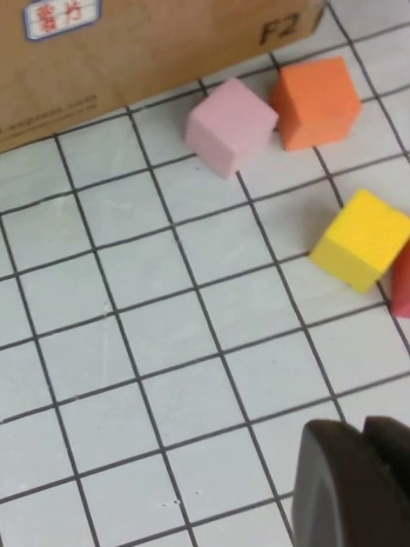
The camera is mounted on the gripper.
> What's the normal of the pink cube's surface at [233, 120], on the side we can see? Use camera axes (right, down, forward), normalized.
x=0.10, y=-0.30, z=-0.95
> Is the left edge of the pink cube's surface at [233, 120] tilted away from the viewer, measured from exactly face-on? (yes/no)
No
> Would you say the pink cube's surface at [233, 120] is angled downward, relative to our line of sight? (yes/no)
No
